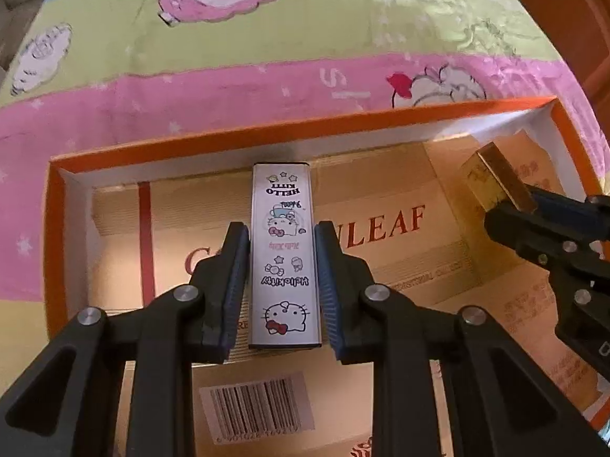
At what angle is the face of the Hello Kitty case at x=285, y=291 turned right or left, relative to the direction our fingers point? 4 degrees right
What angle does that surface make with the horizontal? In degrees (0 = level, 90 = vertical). 1 degree
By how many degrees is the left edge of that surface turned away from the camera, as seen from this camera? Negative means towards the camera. -4
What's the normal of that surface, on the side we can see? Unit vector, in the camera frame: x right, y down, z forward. x=0.12, y=-0.27, z=-0.96
